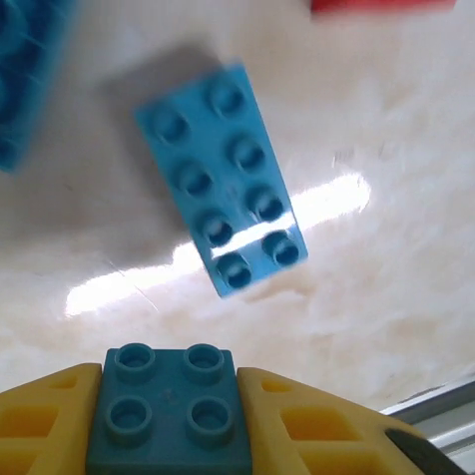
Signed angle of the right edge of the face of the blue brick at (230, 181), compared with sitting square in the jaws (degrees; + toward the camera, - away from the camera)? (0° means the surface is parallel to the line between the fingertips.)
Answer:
-6
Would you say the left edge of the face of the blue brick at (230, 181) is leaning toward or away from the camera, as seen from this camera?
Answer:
toward
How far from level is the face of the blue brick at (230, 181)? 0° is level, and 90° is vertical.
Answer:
2°
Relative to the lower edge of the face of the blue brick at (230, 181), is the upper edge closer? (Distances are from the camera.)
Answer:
yes
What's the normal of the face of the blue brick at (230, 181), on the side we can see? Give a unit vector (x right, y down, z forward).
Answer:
[0.27, 0.36, -0.90]
